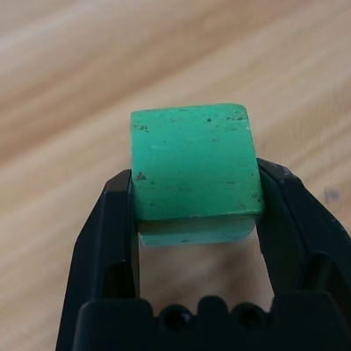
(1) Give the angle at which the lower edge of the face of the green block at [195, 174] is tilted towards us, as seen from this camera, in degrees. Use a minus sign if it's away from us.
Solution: 23
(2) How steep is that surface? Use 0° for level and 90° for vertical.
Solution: 3°
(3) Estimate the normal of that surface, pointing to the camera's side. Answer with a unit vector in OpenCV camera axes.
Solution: (0.01, -0.38, -0.92)
